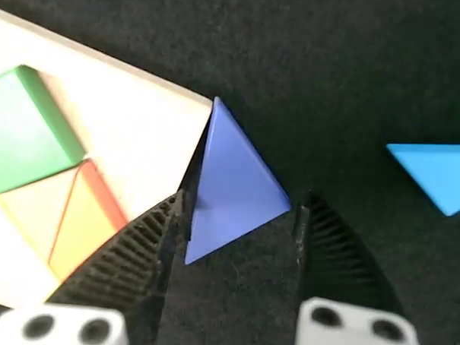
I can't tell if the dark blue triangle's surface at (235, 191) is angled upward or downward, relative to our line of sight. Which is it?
down
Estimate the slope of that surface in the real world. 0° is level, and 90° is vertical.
0°
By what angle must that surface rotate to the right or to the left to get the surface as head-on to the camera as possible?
turn it 1° left
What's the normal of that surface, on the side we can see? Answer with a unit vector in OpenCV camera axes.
[0.01, 0.46, -0.89]
